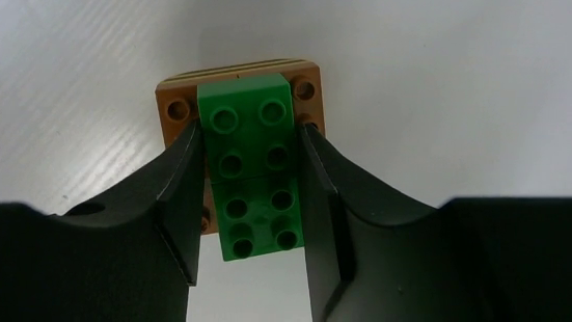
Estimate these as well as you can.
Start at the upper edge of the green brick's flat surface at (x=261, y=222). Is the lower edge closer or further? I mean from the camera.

further

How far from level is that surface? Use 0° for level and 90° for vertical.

7 degrees

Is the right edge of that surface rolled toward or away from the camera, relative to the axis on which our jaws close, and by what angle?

4 degrees away from the camera

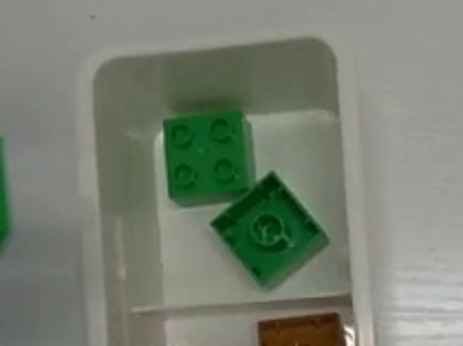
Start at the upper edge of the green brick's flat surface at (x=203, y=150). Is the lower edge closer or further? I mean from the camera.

closer

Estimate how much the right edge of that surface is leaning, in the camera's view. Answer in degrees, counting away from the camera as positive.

-17

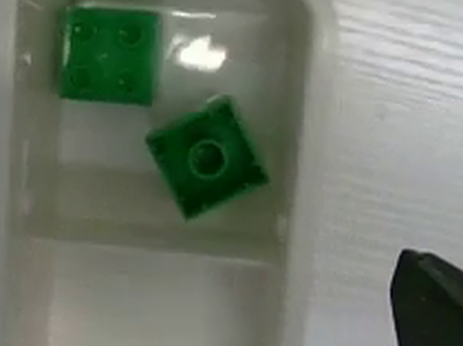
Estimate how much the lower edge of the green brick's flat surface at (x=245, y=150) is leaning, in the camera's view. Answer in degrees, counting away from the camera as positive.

8

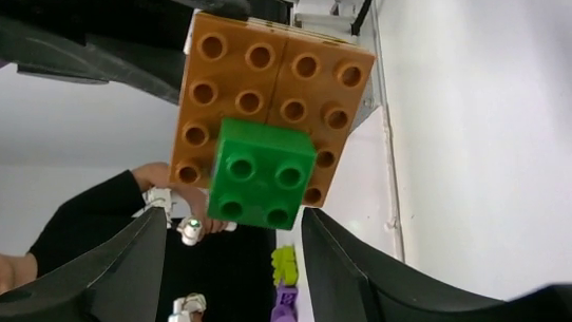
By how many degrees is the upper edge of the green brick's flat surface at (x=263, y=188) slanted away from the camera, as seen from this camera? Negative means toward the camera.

-30

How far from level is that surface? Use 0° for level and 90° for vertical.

82 degrees

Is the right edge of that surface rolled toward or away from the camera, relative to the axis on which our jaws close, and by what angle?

4 degrees toward the camera

